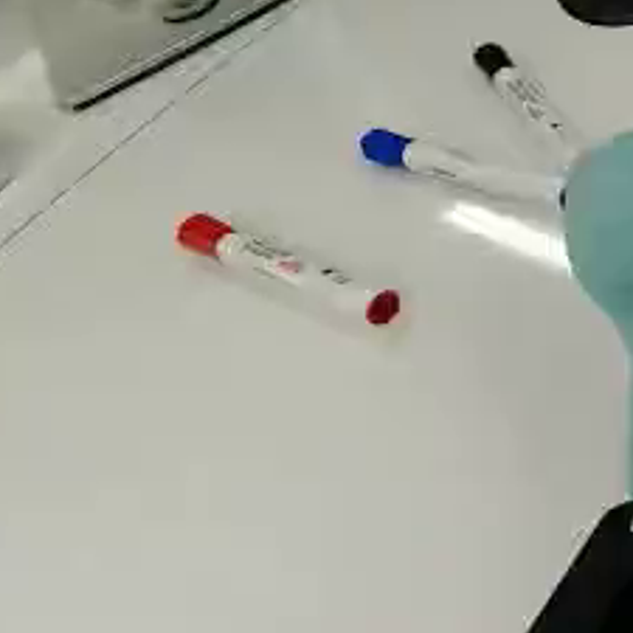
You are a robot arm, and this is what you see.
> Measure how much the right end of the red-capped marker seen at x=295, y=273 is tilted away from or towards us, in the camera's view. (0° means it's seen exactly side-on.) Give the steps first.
Ends: right x=395, y=315; left x=181, y=224
Axis, left to right (right, down, forward): x=0.61, y=0.34, z=-0.72
Result: towards us by 49°
